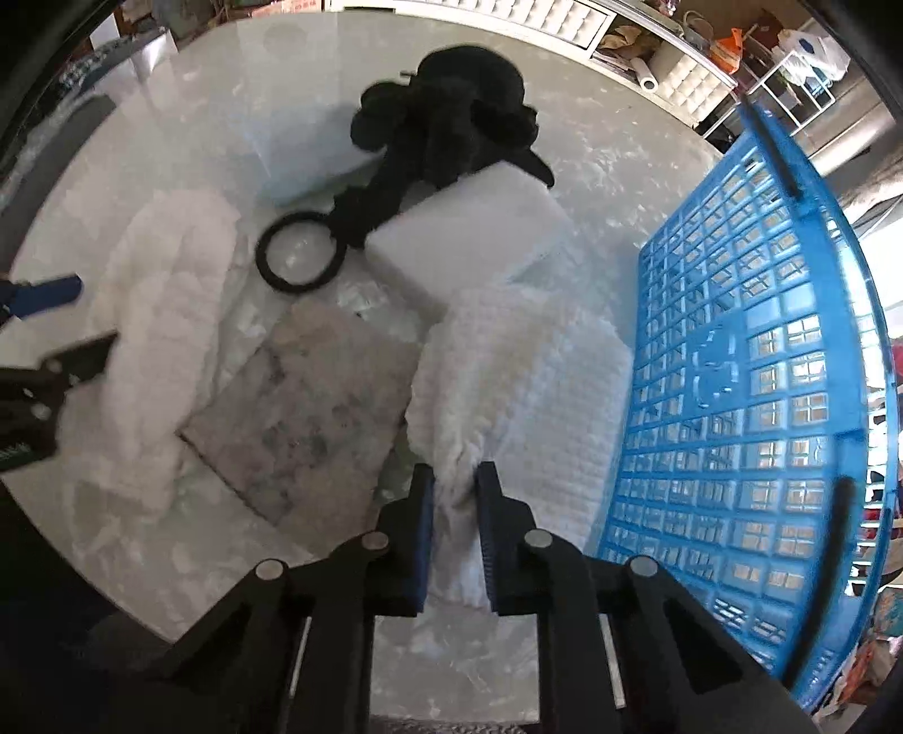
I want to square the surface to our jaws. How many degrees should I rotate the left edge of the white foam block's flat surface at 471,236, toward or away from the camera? turn it away from the camera by 8 degrees
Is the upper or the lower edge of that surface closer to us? the lower edge
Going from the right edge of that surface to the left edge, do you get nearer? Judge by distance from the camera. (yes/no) yes
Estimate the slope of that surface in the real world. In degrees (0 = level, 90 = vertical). 4 degrees
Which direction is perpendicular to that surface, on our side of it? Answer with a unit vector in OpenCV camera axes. (0.14, -0.19, -0.97)
